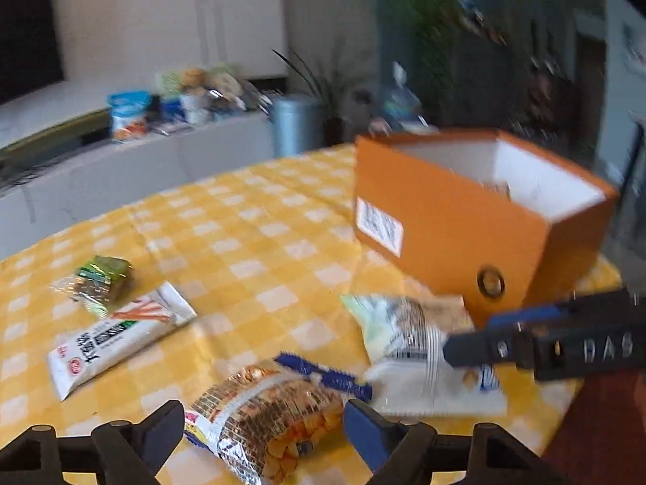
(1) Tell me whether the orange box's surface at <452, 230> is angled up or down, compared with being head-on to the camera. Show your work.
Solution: Normal (right, down, forward): x=-0.82, y=0.27, z=-0.50
Result: down
